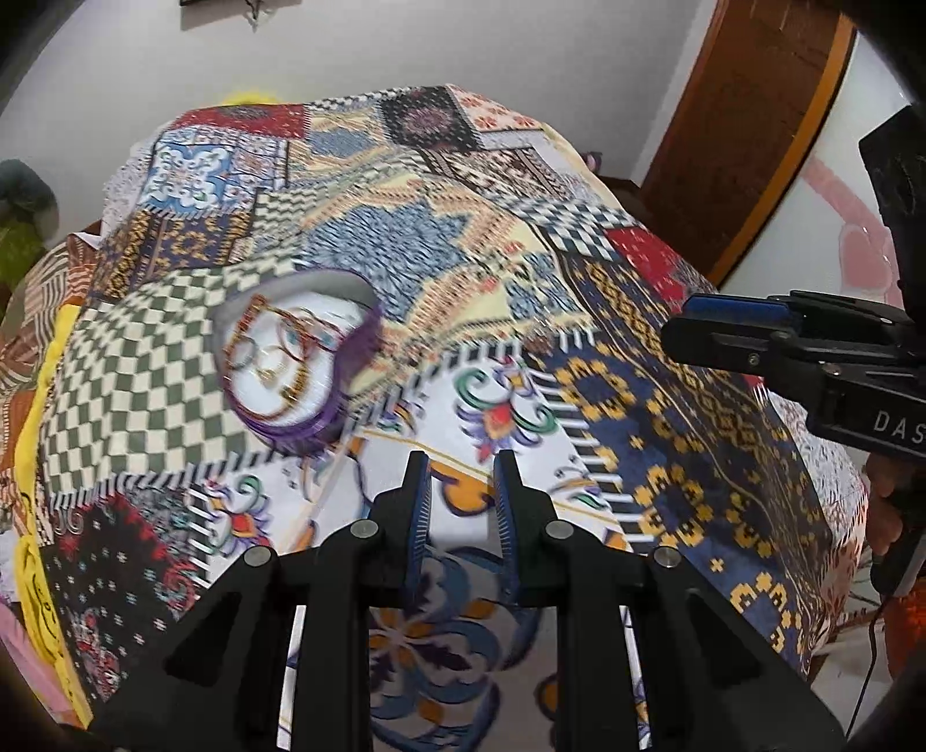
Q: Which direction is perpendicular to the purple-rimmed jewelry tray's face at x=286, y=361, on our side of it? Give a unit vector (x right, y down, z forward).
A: (0.06, -0.54, -0.84)
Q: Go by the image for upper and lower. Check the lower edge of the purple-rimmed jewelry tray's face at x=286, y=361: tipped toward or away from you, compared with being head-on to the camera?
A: toward
